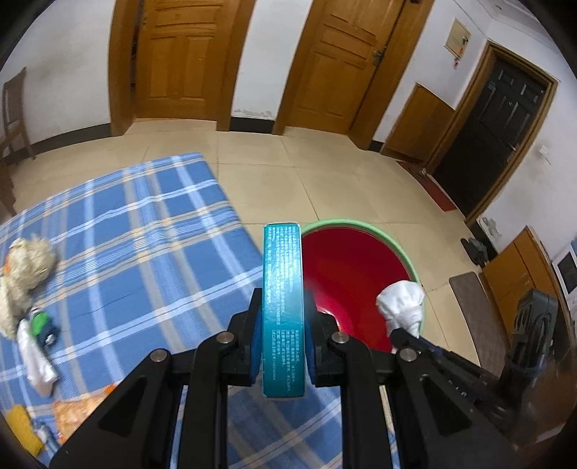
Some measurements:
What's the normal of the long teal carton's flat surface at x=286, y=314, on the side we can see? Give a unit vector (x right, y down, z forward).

(0.04, -0.50, -0.86)

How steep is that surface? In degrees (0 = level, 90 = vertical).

16 degrees

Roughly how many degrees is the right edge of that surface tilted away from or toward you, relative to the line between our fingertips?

1 degree away

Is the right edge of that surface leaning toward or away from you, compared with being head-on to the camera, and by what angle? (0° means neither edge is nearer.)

2 degrees away

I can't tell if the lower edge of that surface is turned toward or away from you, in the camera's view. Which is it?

toward

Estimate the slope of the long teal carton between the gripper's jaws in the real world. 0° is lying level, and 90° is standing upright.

11 degrees

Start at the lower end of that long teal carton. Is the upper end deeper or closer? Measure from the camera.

deeper

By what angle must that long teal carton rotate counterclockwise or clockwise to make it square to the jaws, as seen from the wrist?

turn it 1 degree CW

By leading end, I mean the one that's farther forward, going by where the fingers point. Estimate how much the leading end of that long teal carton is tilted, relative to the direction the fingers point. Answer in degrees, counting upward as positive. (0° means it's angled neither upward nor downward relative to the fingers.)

46

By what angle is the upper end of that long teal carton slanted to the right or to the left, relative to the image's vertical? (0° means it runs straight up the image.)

0 degrees

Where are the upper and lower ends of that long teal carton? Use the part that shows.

x=283, y=223 and x=284, y=397

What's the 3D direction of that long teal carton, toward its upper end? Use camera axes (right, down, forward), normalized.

(-0.02, -0.87, 0.50)

